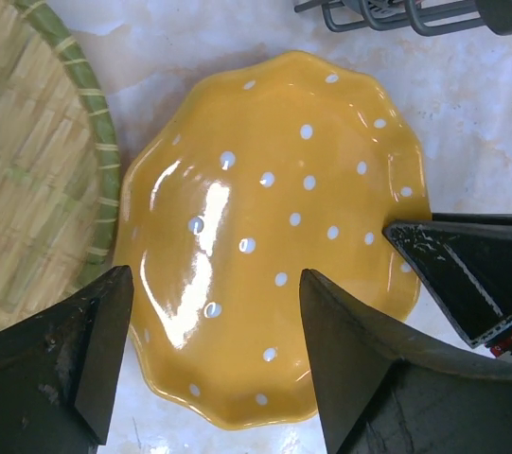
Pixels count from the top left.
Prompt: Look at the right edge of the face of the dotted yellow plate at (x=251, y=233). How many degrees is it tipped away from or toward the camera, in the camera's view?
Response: away from the camera by 31 degrees

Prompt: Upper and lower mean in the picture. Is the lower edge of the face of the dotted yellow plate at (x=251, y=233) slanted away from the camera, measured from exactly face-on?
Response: yes

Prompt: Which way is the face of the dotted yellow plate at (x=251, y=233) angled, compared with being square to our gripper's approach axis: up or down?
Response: up

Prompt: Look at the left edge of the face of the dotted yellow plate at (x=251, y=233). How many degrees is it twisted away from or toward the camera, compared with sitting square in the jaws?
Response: toward the camera by 25 degrees

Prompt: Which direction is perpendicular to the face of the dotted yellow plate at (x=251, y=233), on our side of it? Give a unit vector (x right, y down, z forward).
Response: (0.52, 0.18, -0.84)

